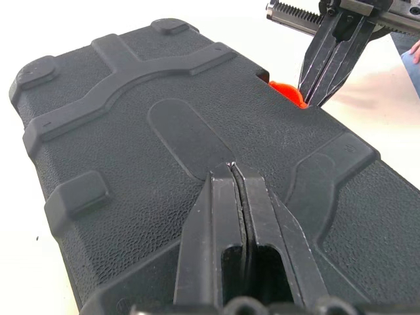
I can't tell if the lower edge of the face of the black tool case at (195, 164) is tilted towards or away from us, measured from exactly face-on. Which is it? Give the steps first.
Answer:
Normal (right, down, forward): x=-0.01, y=-0.61, z=-0.79
Result: towards
